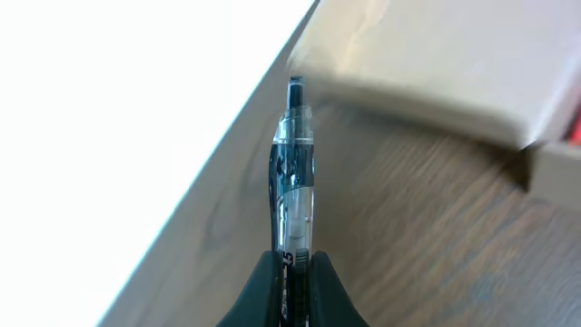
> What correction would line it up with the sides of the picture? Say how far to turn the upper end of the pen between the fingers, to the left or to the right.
0°
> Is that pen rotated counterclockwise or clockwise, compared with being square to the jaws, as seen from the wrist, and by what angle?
0°
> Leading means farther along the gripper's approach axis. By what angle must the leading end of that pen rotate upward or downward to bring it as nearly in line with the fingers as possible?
turn it 53° down
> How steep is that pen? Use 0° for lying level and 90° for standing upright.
10°
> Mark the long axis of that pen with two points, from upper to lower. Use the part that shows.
(294, 76) and (293, 325)
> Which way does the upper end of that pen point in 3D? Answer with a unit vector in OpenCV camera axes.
[0.01, -0.98, 0.19]
